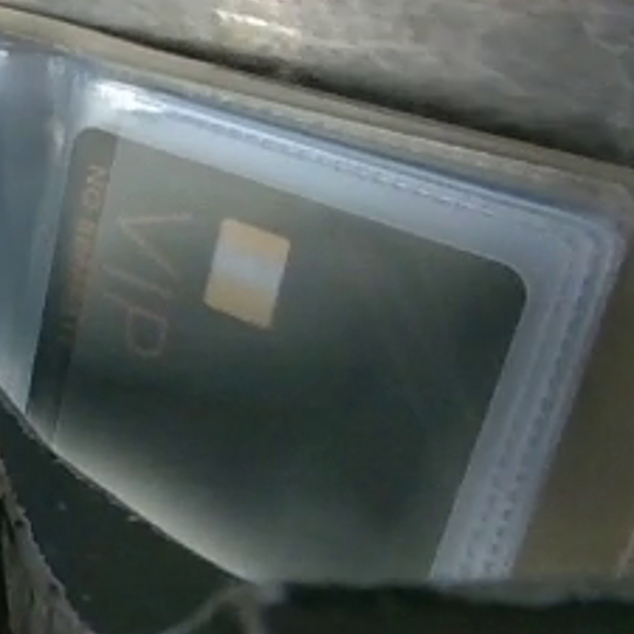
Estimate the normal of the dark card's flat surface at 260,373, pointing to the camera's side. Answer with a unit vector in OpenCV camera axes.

(-0.34, 0.19, -0.92)

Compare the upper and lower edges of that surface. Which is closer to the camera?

The upper edge.

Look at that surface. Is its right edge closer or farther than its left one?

Closer.

